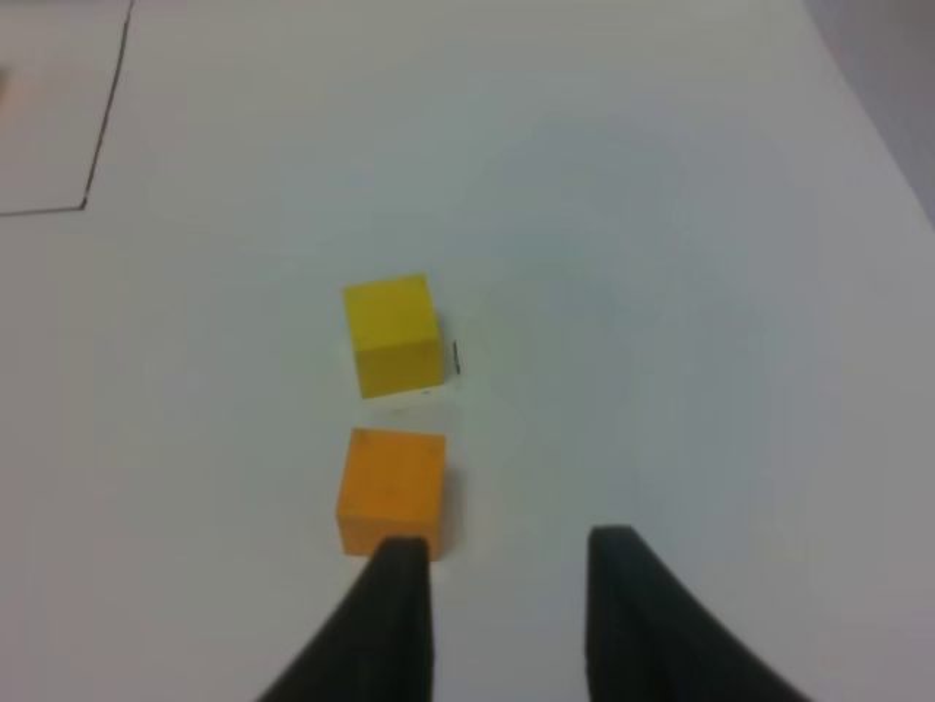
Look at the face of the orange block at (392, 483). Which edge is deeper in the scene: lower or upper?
upper
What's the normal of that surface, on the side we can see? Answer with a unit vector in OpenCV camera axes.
[0.03, -0.61, -0.79]
